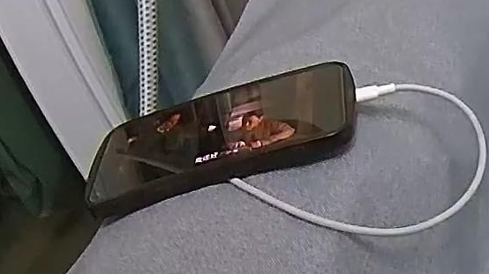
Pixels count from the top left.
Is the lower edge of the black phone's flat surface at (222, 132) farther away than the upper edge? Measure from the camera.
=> no
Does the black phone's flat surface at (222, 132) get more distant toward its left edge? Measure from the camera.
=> yes
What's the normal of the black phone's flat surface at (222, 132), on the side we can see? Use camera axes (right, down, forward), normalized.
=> (-0.32, -0.77, -0.55)
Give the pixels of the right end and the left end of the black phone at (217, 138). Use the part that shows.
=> (358, 99) and (81, 186)
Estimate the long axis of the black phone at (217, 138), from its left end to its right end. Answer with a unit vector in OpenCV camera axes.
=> (0.95, -0.24, -0.22)
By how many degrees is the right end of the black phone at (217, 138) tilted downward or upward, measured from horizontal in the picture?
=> upward by 17 deg
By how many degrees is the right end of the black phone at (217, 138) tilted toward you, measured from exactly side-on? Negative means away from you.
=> 16
